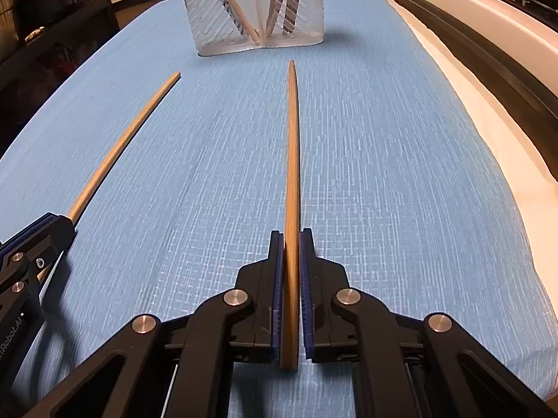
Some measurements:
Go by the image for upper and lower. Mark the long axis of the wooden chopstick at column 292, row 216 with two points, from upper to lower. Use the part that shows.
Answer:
column 294, row 60 and column 290, row 370
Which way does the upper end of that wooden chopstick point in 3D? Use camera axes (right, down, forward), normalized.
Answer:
[0.04, -0.79, 0.61]
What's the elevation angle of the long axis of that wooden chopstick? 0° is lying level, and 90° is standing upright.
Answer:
0 deg
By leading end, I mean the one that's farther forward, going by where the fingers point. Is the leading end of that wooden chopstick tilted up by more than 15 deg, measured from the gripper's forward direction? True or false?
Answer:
True
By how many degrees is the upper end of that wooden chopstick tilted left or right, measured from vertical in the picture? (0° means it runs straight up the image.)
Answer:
1 deg right
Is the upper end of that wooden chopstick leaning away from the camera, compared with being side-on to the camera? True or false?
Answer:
True
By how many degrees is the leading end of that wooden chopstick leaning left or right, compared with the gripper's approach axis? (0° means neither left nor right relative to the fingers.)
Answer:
1 deg right
